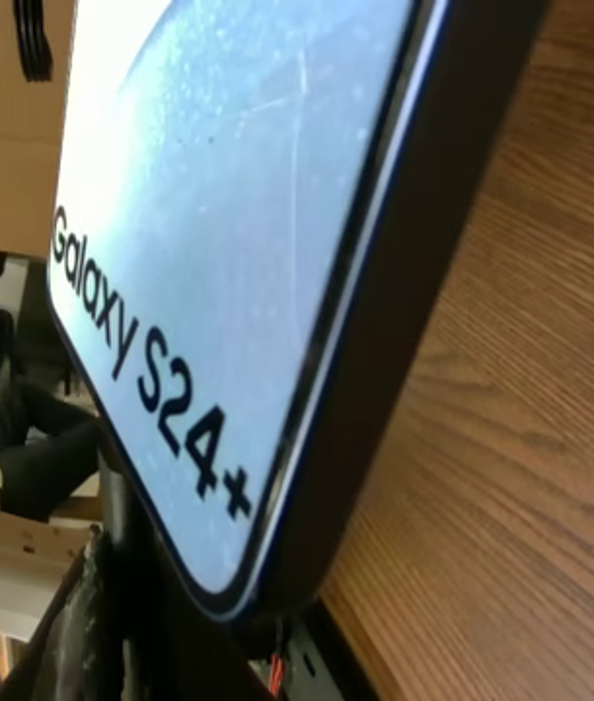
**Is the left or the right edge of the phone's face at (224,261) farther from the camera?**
left

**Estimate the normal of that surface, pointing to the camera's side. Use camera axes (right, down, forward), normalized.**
[-0.80, -0.02, -0.60]

